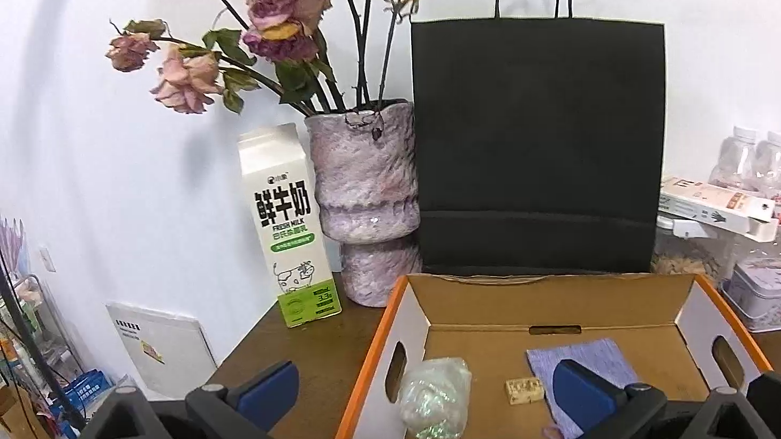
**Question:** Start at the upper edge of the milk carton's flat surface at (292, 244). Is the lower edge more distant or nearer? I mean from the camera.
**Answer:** More distant.

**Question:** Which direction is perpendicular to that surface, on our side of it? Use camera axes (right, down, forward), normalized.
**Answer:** x=0.33, y=0.28, z=-0.90

